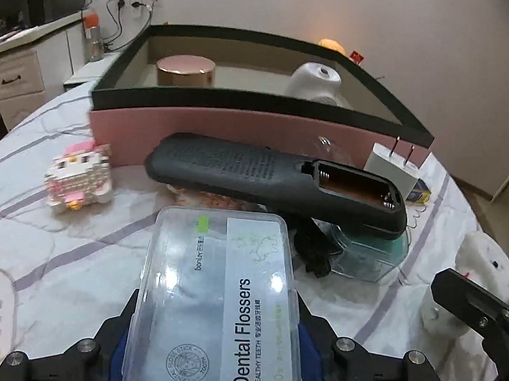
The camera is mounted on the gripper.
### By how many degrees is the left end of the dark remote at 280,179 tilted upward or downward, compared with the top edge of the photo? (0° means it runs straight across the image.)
upward by 14°

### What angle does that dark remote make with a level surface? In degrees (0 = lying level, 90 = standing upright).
7°

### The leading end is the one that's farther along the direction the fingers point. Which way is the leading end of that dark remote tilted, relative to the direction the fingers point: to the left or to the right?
to the left

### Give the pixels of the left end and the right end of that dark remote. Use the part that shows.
146,153 and 409,216

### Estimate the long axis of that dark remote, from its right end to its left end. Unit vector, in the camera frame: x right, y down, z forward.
(-0.97, -0.22, 0.09)

